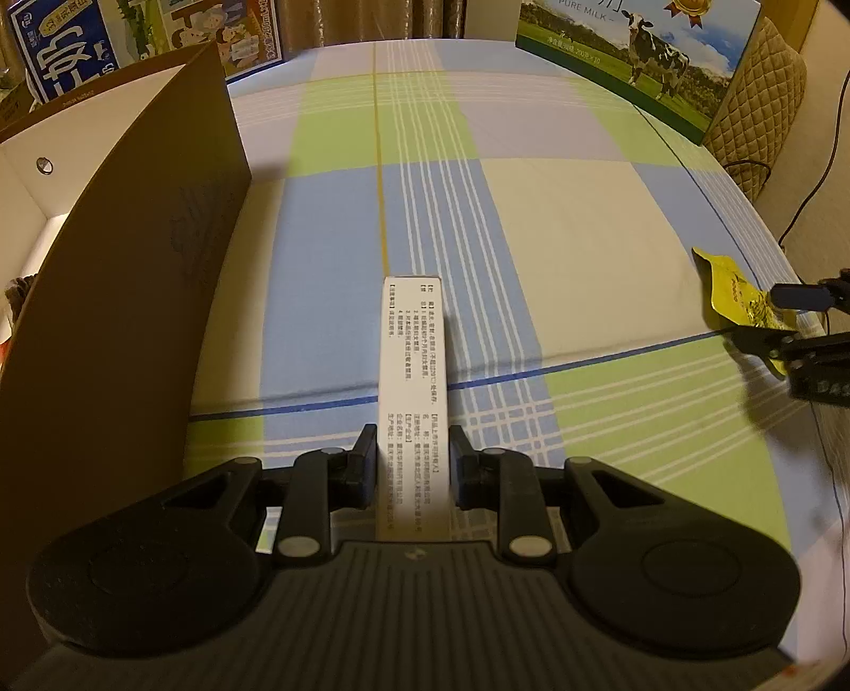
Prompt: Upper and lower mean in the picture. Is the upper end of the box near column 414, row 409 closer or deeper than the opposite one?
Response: Deeper.

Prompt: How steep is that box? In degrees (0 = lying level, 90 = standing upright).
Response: 1°.

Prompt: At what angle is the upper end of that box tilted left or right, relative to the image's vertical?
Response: 1° right.

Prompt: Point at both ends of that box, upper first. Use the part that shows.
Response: column 416, row 276 and column 412, row 541

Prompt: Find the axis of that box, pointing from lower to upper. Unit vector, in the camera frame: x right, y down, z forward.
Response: (0.00, -0.90, 0.44)

